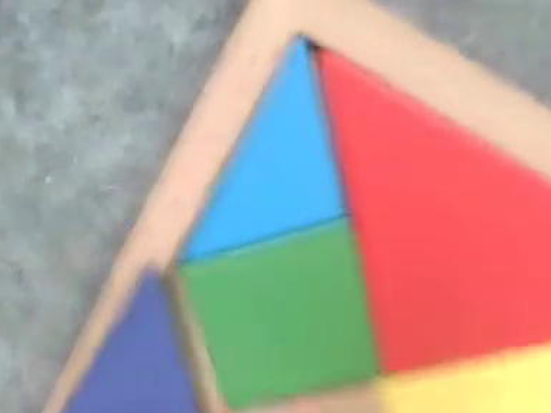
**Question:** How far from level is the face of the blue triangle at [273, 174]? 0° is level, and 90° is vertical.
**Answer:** 1 degree

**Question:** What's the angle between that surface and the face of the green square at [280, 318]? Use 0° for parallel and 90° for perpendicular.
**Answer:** 1 degree

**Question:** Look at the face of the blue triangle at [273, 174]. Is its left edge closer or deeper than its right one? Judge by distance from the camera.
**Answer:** Closer

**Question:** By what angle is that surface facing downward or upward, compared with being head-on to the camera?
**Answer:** Downward by 14 degrees

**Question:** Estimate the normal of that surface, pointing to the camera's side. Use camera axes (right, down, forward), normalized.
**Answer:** x=0.14, y=0.28, z=-0.95

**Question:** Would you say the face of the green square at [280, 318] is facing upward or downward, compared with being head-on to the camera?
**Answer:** Downward

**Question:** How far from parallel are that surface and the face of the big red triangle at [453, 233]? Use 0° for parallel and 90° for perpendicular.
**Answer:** 1 degree

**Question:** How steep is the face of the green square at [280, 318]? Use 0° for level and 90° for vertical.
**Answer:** 2 degrees

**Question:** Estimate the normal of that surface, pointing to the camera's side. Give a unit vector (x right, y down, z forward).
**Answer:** x=0.12, y=0.28, z=-0.95

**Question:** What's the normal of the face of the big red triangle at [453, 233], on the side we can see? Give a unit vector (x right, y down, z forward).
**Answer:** x=0.11, y=0.28, z=-0.95

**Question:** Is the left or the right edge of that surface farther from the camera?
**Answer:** The right edge

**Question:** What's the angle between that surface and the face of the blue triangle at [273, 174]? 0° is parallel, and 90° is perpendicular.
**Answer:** 2 degrees

